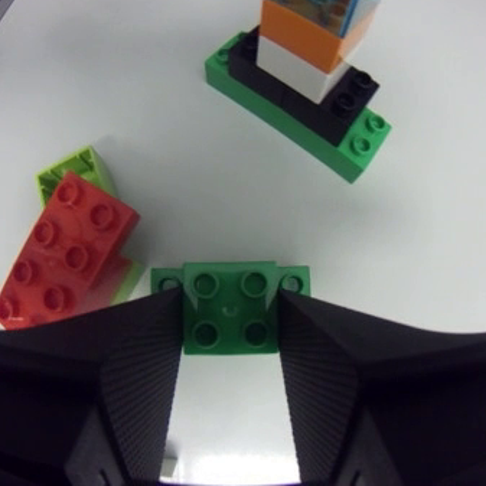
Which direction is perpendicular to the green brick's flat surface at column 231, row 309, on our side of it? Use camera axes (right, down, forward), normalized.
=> [0.04, -0.09, -1.00]
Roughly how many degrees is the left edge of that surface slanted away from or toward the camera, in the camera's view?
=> 0°
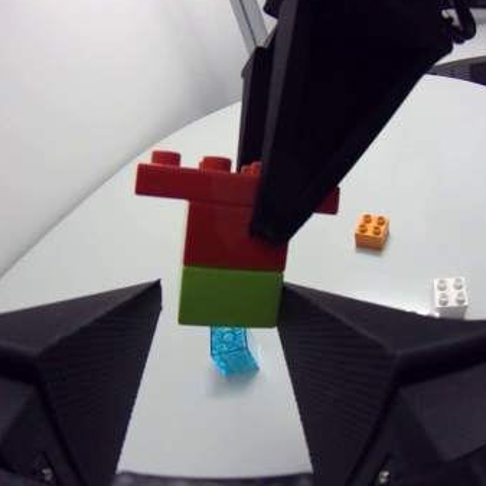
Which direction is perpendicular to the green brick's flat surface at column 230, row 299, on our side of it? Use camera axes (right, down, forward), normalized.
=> [0.17, 0.20, -0.96]
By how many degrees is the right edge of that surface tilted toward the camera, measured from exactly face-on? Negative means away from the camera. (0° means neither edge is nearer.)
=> -8
